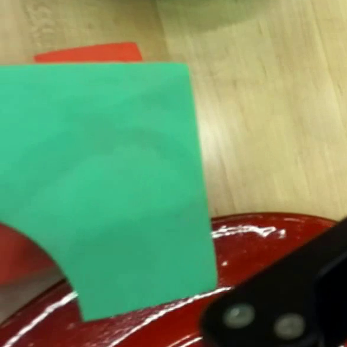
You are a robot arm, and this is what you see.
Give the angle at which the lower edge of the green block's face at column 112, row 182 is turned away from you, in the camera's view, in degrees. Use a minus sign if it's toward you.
-3
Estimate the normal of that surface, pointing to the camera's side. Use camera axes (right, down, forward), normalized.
x=0.05, y=-0.07, z=-1.00
